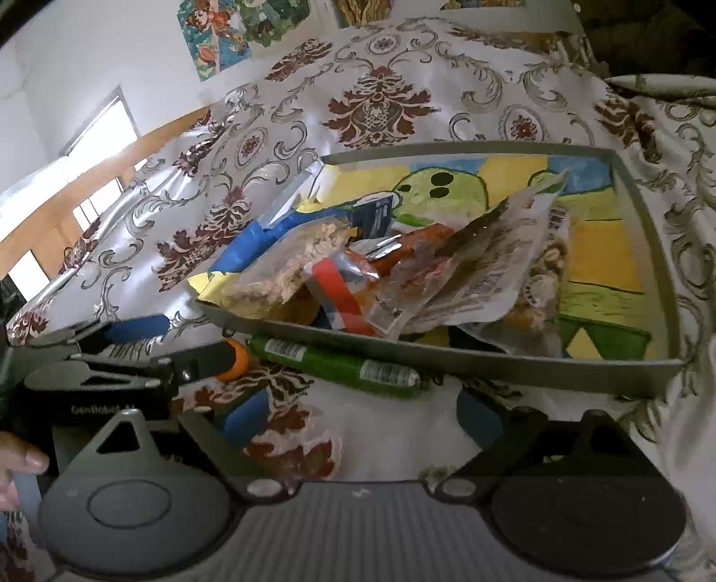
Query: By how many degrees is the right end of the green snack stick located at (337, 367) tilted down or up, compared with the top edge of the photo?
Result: down by 15°
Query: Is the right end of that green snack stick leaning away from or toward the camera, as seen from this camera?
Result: toward
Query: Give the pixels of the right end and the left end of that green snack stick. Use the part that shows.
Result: (426, 389) and (248, 342)
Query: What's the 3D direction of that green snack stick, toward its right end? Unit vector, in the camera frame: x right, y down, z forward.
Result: [0.88, 0.12, -0.46]
